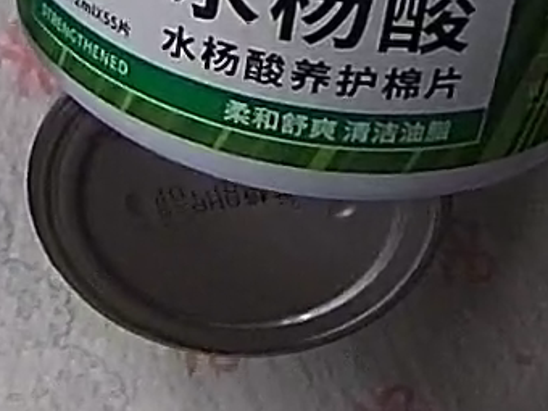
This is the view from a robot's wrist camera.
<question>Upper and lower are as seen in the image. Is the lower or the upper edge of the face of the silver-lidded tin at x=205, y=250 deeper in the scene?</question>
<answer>lower</answer>
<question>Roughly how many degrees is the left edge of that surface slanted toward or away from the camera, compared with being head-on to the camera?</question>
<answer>0 degrees</answer>
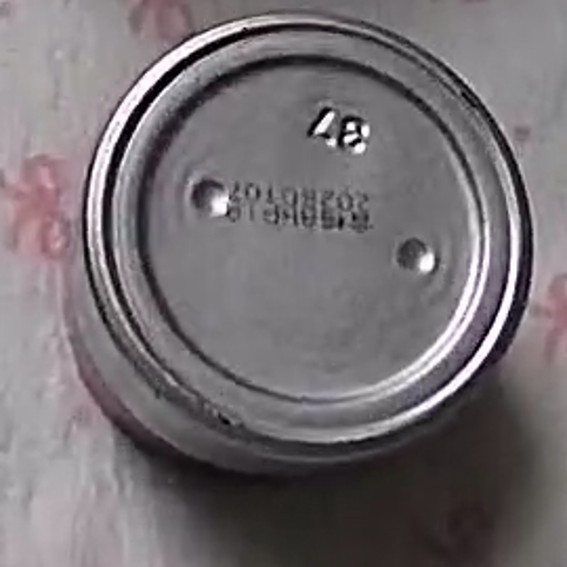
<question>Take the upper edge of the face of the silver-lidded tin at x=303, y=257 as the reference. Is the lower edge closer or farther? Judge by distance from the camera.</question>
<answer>closer</answer>
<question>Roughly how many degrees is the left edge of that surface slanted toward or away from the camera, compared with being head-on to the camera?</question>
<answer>13 degrees toward</answer>
